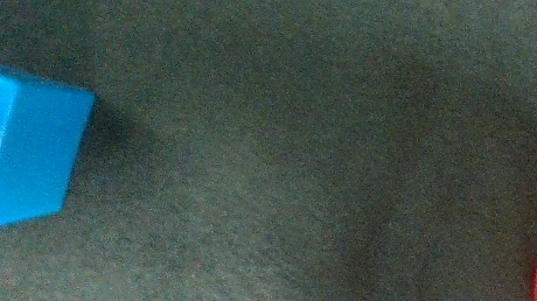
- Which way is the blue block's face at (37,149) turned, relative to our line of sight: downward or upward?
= Down
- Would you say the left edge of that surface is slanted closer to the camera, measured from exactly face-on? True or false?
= True
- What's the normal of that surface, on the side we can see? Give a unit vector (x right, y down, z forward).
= x=0.95, y=0.27, z=-0.17
